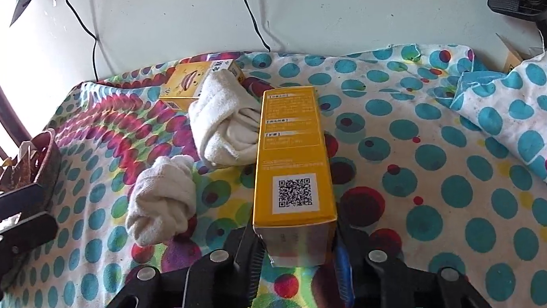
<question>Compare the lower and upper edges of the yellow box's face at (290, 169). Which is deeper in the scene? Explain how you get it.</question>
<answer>Normal (right, down, forward): [-0.12, -0.65, -0.75]
Result: Upper</answer>
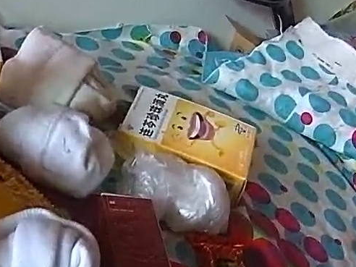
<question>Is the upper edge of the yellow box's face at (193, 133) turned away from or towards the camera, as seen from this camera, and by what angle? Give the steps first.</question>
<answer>Normal (right, down, forward): [0.19, -0.70, -0.69]
Result: Away by 46°</answer>
